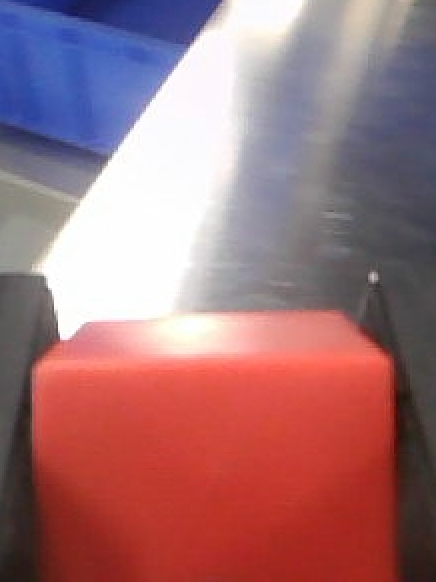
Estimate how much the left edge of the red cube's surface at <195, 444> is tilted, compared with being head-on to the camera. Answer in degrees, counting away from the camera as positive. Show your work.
Normal (right, down, forward): [0.13, 0.29, -0.95]
Result: -7
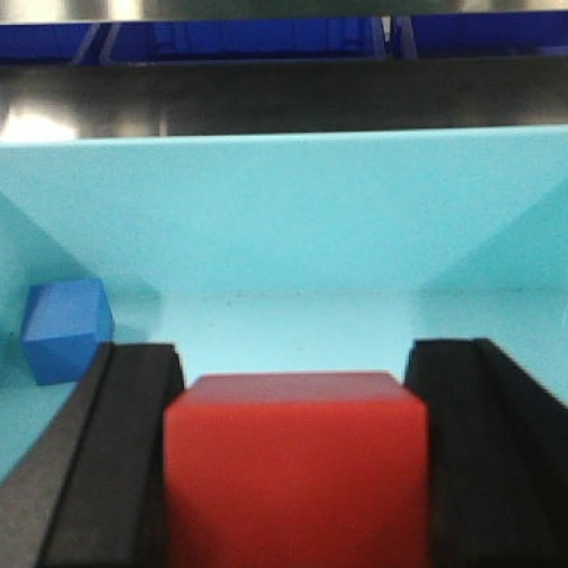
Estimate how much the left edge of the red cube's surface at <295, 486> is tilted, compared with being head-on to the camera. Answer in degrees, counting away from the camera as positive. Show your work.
Normal (right, down, forward): [0.06, 0.09, -0.99]
Result: -5
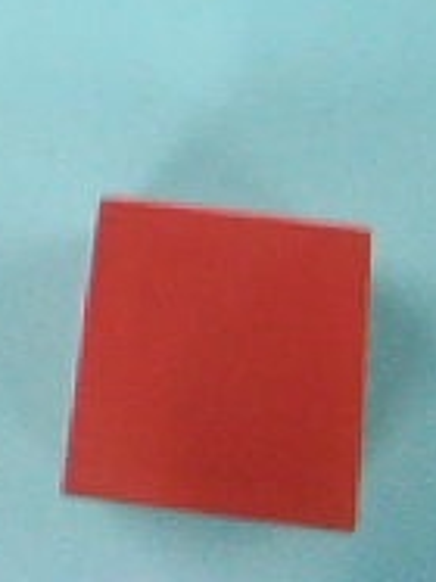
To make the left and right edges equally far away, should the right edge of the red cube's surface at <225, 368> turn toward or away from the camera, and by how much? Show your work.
Normal (right, down, forward): [0.05, -0.15, -0.99]
Result: Turn it toward the camera by 3 degrees.
